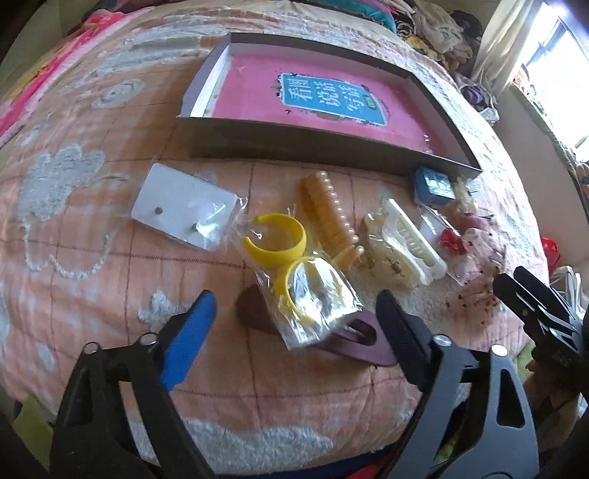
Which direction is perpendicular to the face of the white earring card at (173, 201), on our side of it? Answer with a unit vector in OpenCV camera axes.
x=0.36, y=-0.15, z=-0.92
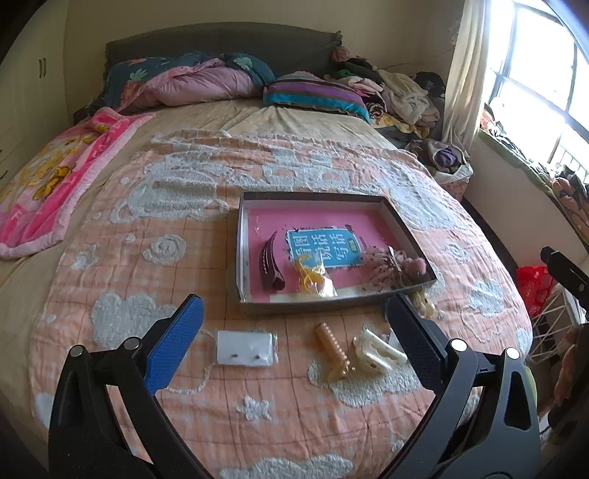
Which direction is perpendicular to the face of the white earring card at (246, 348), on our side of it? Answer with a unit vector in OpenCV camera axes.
x=0.28, y=-0.51, z=-0.81
